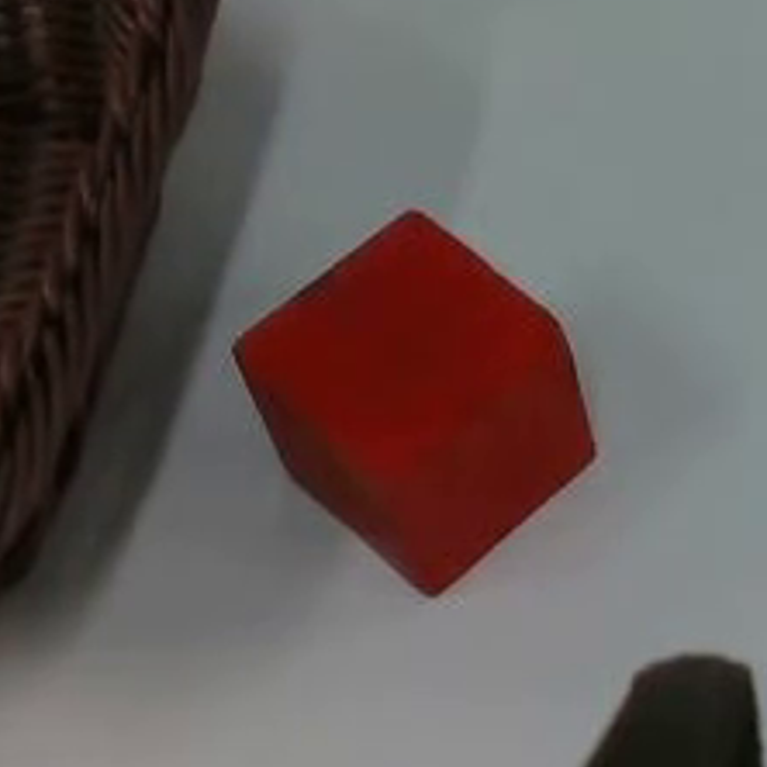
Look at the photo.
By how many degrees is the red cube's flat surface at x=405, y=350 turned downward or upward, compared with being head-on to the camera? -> Up by 34°.
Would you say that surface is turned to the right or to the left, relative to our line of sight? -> Left.
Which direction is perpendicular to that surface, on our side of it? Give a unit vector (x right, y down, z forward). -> x=-0.17, y=-0.54, z=-0.82
